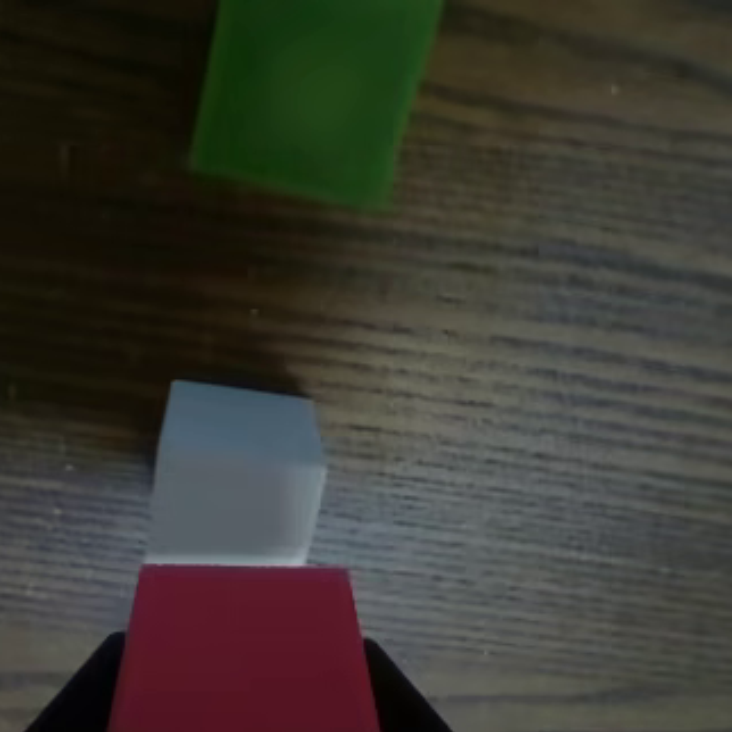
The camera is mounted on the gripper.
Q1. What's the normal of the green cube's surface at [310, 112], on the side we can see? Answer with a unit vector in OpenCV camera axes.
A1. (0.05, 0.31, -0.95)

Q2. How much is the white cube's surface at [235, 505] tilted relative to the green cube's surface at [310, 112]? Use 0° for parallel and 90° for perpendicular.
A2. 4°.

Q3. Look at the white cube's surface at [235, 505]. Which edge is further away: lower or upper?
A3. Lower.

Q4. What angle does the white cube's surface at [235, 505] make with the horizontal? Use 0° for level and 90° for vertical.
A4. 4°.

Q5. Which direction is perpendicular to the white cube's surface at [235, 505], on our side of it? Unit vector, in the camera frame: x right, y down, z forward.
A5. (0.12, 0.29, -0.95)

